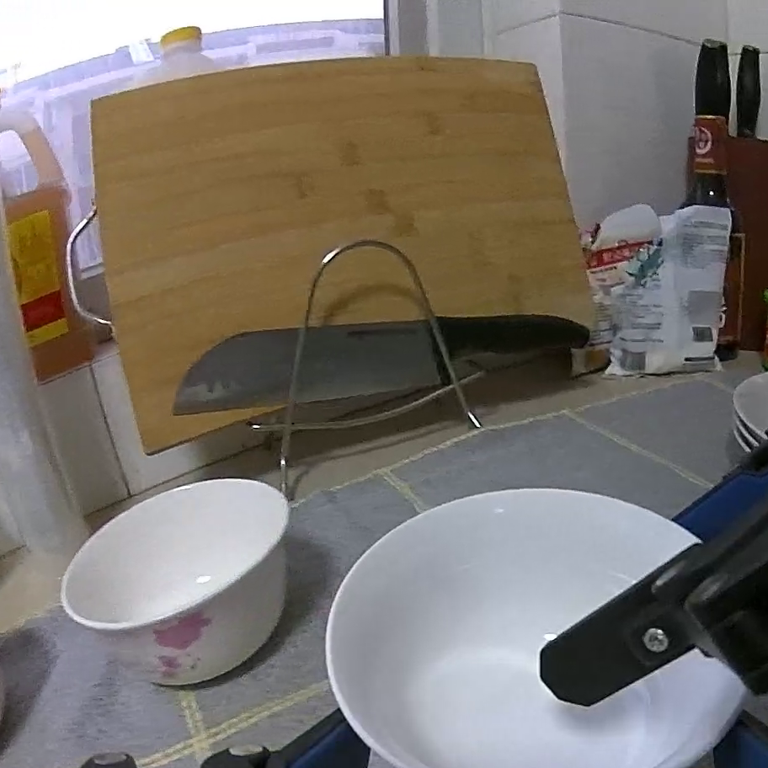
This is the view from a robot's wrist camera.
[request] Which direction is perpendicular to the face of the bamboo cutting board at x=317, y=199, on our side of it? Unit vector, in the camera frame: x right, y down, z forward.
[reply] (0.33, -0.11, -0.94)
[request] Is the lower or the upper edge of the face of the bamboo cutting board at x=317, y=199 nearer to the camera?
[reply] lower
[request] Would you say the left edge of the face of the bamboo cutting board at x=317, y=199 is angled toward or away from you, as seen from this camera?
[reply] toward
